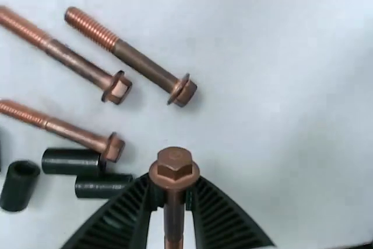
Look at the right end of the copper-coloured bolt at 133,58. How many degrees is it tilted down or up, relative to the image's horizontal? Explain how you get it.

Ends: right 191,98; left 65,11
Result: 35 degrees down

